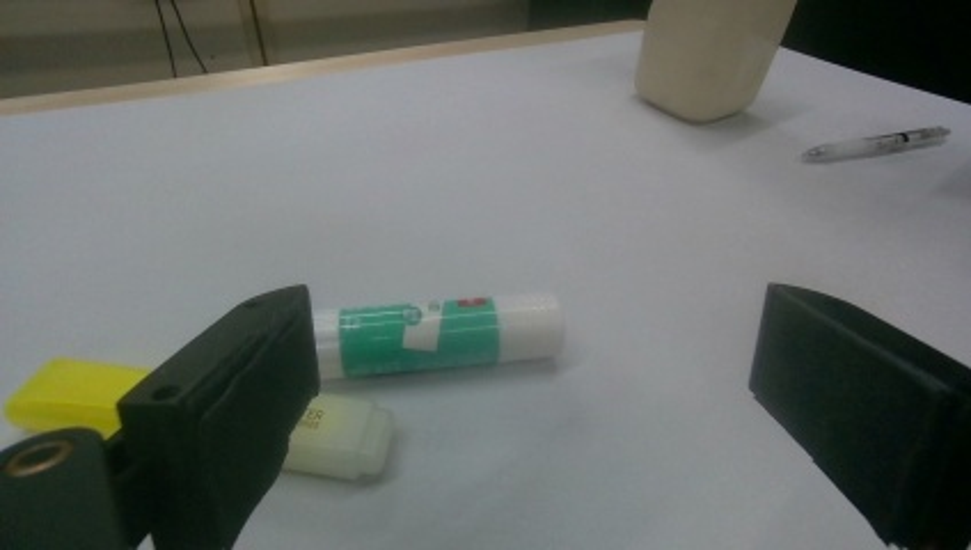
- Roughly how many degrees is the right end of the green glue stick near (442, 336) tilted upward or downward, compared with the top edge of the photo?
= 5° up
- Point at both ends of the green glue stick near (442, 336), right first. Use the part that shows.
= (563, 325) and (316, 347)
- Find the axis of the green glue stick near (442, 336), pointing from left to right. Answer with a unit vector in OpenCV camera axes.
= (0.98, -0.07, 0.16)
